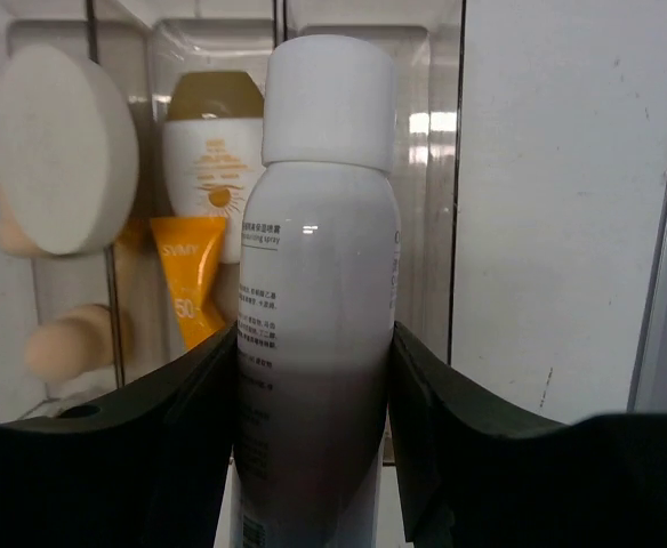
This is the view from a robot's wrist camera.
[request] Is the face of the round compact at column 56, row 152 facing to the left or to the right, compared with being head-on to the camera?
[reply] Left
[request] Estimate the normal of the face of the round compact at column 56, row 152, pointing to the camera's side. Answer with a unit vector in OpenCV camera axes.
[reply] [-0.45, 0.20, -0.87]
